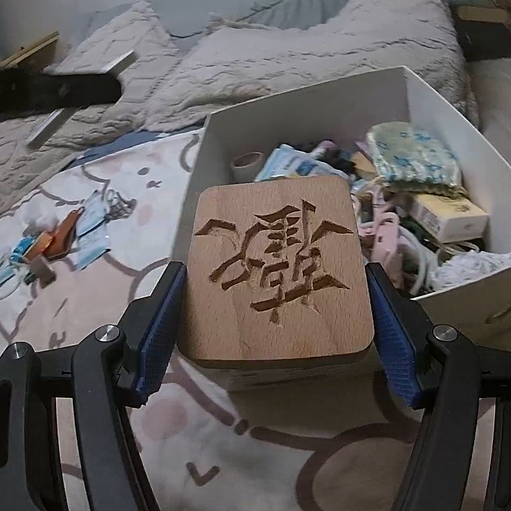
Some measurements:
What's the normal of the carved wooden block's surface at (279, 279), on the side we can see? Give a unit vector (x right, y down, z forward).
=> x=-0.18, y=-0.49, z=-0.85
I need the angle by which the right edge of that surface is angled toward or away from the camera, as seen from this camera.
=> toward by 8 deg
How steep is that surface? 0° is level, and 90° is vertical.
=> 12 deg
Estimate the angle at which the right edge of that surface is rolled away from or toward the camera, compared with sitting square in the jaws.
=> toward by 8 deg
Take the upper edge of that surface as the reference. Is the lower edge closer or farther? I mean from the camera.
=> closer
